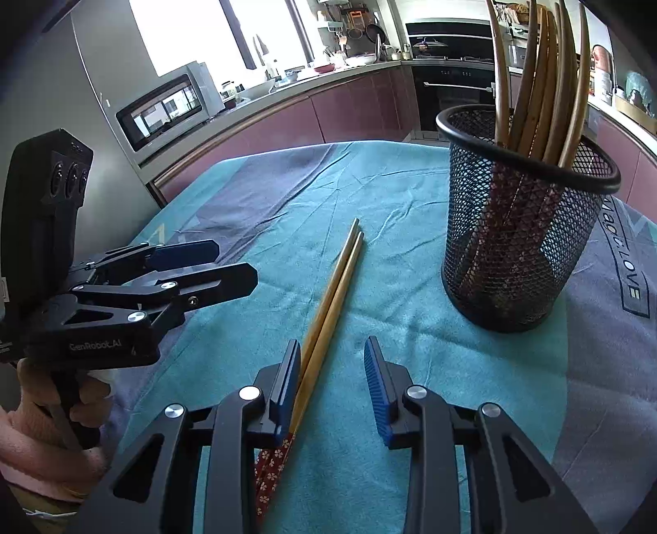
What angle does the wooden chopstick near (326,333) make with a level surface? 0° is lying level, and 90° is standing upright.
1°
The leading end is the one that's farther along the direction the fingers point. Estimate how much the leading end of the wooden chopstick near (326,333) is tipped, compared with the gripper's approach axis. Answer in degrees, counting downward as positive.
-40
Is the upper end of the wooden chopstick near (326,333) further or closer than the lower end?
further
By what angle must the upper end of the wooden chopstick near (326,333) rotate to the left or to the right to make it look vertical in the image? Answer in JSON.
{"turn": "left", "degrees": 20}
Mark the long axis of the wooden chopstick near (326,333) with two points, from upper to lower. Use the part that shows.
(362,232) and (289,432)
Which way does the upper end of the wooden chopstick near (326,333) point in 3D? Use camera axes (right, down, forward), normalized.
x=0.31, y=-0.74, z=0.59
